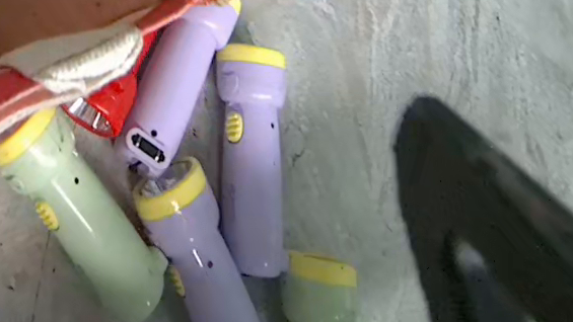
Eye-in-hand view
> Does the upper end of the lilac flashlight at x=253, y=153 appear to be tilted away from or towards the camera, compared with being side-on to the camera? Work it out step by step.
Ends: upper x=252, y=45; lower x=253, y=276
Axis, lower to upper (right, down, forward): [0.06, -0.98, -0.17]
Result: towards
